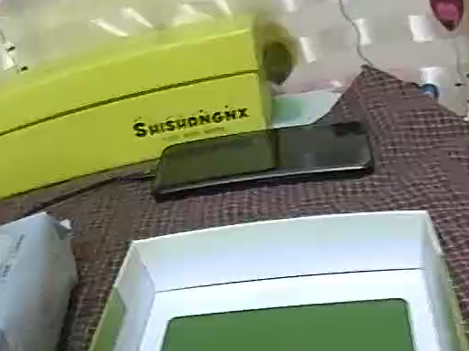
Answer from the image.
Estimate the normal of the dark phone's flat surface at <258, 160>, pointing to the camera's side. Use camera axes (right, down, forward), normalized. (-0.19, -0.85, -0.50)
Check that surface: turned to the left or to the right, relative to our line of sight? To the left.
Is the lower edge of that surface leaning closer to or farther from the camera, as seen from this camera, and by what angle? Closer to the camera by 61 degrees.
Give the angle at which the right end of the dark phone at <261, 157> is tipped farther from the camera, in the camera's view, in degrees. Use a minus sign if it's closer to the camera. -3
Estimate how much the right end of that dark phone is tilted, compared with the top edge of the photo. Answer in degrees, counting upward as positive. 8
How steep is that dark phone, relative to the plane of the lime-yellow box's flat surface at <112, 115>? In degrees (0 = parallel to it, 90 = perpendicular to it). 1 degree.
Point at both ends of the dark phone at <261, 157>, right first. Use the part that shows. <374, 144> and <149, 177>
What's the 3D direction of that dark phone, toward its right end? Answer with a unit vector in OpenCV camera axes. (0.98, -0.16, -0.10)
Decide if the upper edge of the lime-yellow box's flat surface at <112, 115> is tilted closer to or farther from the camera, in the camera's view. Closer to the camera.
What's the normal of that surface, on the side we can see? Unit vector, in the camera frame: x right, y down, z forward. (-0.05, 0.38, -0.92)
